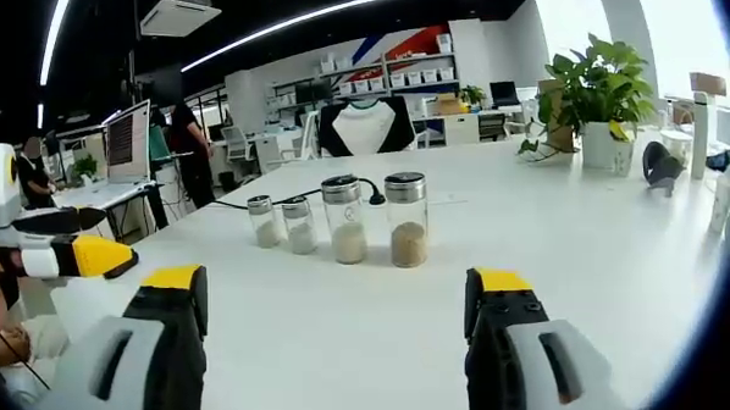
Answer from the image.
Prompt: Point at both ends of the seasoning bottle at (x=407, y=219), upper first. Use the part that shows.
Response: (x=403, y=172) and (x=409, y=267)

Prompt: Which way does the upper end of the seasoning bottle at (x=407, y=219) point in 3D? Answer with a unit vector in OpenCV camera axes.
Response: x=-0.11, y=-0.93, z=-0.35

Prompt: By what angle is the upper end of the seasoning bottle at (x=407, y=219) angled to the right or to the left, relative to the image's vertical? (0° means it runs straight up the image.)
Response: 3 degrees left.

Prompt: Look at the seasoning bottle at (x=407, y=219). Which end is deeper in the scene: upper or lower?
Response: Lower.

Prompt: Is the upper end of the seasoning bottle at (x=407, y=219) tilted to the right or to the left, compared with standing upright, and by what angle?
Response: 1 degree right.

